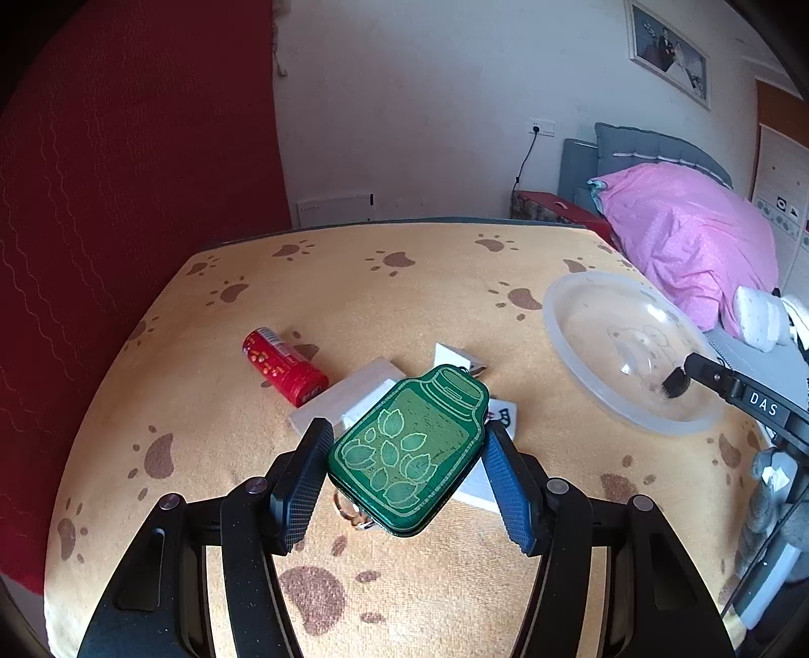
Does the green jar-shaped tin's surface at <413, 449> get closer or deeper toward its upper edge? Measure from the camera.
Deeper

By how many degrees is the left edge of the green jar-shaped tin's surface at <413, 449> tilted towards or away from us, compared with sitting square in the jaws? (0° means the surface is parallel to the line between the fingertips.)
0°

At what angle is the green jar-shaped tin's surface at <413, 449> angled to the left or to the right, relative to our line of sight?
2° right

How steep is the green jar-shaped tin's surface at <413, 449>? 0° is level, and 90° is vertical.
8°

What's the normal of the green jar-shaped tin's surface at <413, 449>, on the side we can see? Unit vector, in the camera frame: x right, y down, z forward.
(0.01, -0.66, -0.75)

